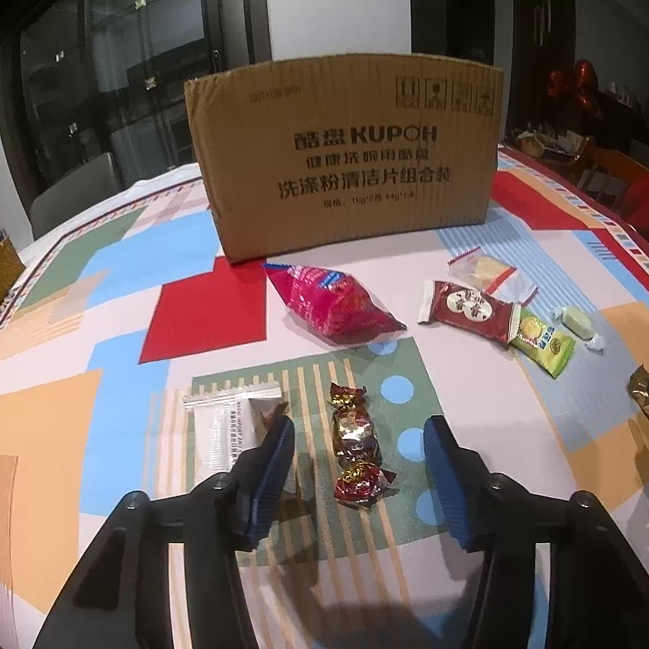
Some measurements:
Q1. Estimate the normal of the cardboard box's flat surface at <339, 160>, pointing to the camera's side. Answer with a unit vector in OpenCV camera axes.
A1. (0.17, 0.69, -0.70)

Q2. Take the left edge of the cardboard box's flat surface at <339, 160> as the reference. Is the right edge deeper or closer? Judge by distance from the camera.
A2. deeper

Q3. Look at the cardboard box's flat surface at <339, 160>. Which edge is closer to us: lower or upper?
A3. the upper edge

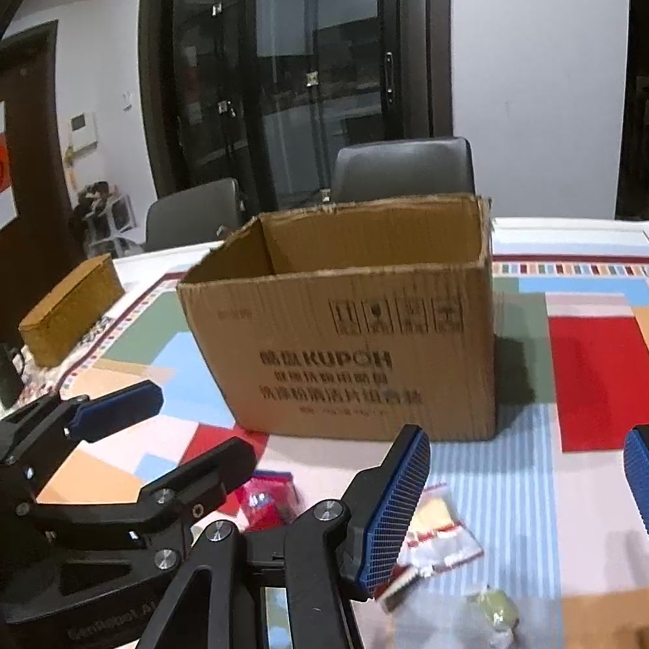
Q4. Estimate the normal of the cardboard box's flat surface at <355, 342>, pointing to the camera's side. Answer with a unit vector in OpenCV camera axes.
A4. (-0.34, 0.57, -0.75)

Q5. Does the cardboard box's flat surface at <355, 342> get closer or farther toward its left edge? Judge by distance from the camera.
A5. farther

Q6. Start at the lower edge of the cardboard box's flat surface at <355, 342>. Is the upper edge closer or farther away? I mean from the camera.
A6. closer

